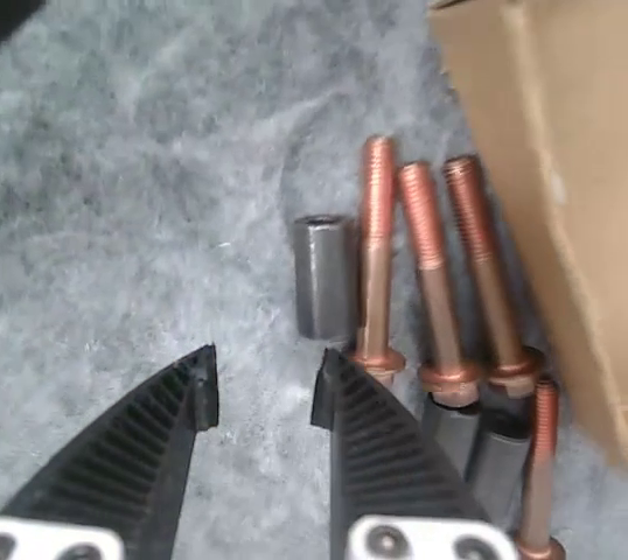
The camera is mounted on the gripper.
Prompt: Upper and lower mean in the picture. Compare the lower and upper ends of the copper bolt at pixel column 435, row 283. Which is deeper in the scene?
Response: Lower.

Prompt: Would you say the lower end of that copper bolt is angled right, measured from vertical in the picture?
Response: Yep.

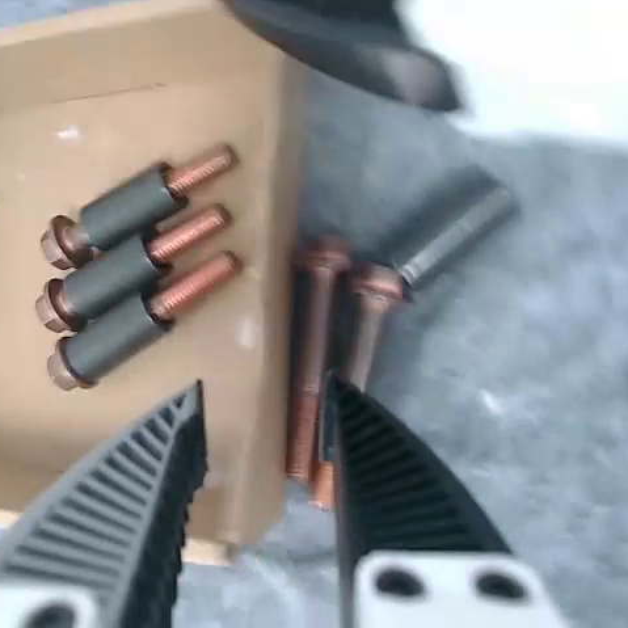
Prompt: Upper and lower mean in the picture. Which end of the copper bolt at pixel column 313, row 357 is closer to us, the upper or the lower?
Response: Upper.

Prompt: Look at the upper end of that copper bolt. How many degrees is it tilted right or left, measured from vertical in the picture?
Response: Right by 7 deg.

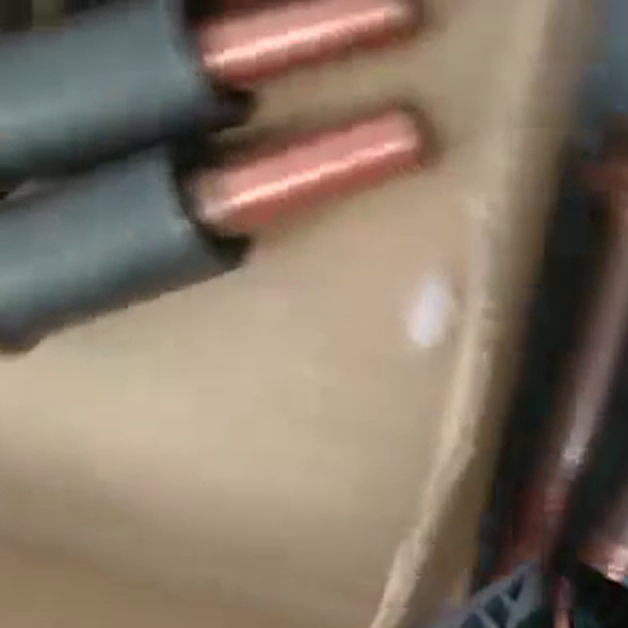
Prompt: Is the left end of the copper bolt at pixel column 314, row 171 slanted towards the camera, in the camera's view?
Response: Nope.

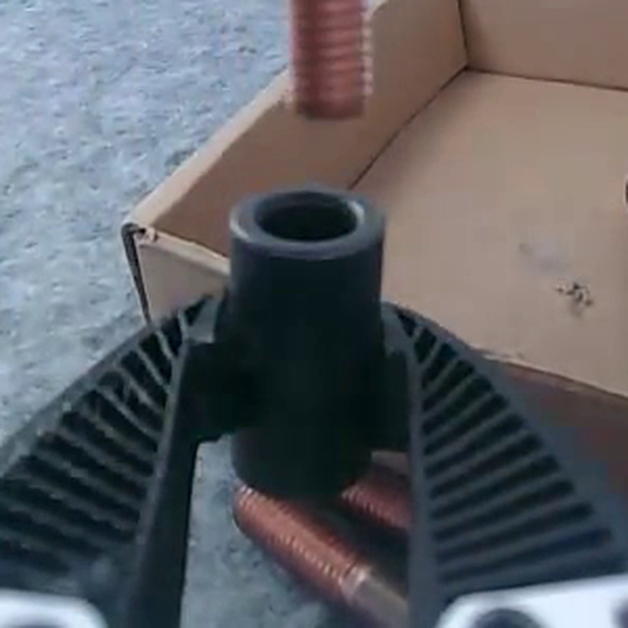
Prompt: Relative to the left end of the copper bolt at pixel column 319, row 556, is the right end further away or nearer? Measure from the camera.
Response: Nearer.

